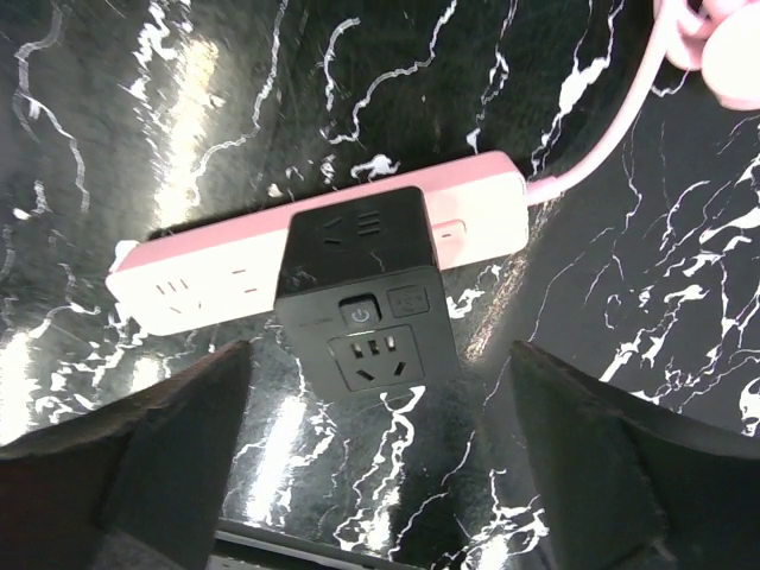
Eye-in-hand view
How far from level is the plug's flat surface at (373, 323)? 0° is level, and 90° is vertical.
7 deg
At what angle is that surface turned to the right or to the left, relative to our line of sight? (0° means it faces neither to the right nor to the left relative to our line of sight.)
0 deg
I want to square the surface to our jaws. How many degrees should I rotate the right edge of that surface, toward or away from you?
turn it 1 deg toward me
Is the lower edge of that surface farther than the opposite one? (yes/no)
yes
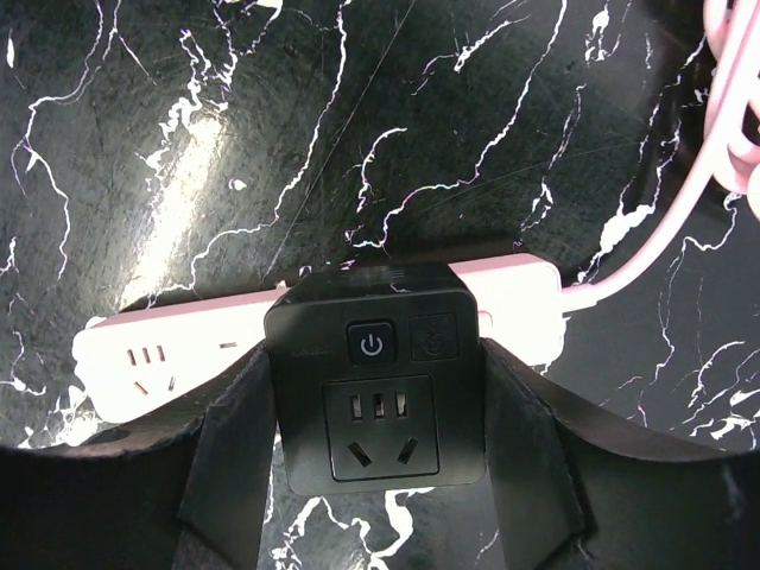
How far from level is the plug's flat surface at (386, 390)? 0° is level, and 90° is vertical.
7 deg
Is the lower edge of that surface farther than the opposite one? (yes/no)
yes
